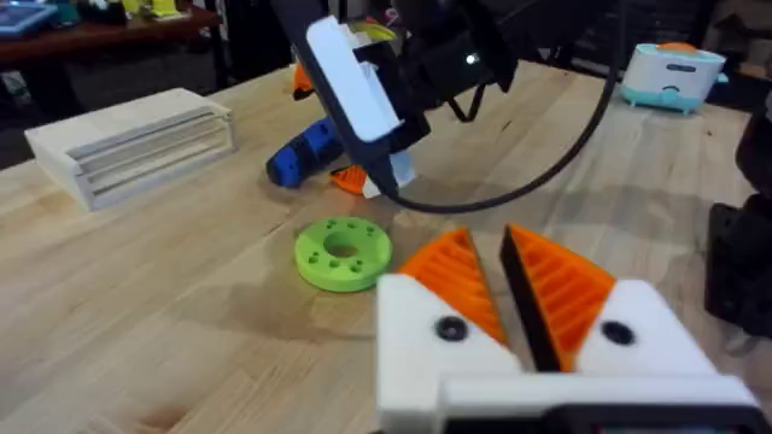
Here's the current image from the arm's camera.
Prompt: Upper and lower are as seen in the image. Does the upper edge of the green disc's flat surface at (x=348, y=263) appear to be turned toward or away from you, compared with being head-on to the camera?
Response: Away from me

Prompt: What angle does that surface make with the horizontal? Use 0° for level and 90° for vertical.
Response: 1 degree

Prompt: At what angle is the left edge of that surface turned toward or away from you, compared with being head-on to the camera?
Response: Toward me by 2 degrees

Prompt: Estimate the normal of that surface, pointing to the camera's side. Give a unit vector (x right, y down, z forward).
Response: [0.08, -0.79, -0.61]

